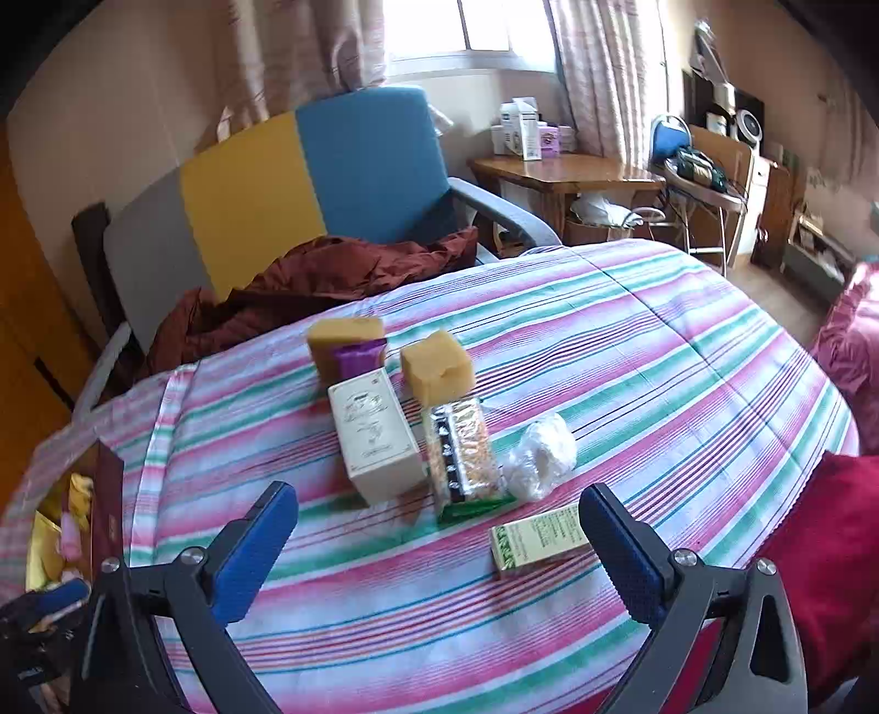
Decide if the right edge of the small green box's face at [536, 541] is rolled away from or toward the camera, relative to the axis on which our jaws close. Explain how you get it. Normal (right, down, forward): [-0.15, -0.74, -0.65]
Line between the fingertips: [1.00, 0.00, 0.01]
Result: toward the camera
